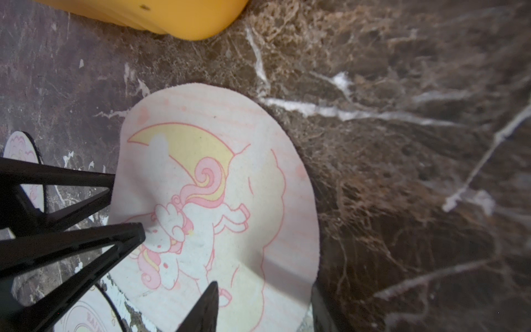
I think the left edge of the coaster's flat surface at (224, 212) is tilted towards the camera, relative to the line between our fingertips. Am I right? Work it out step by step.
Normal (right, down, forward): x=-0.39, y=0.04, z=-0.92
Line between the fingertips: x=1.00, y=0.01, z=0.01
Result: No.
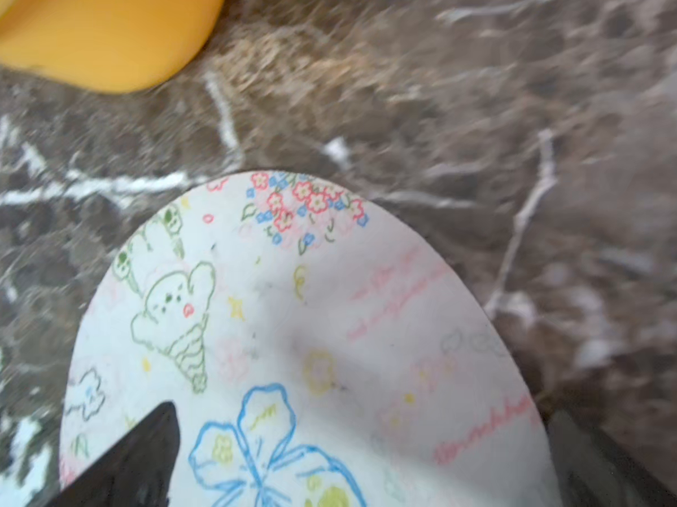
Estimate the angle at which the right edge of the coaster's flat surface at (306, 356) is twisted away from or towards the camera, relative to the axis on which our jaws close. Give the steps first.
Normal (right, down, forward): x=-0.36, y=0.03, z=-0.93
Line between the fingertips: x=1.00, y=0.01, z=-0.06
Result: 18° towards.
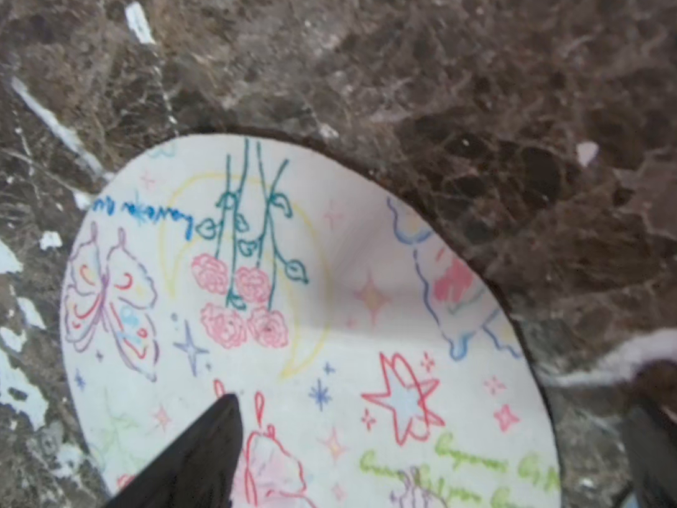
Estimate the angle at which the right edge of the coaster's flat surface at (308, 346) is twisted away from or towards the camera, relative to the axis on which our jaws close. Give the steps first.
Normal (right, down, forward): x=-0.45, y=0.42, z=-0.79
Line between the fingertips: x=0.98, y=0.03, z=-0.21
Result: 15° towards.
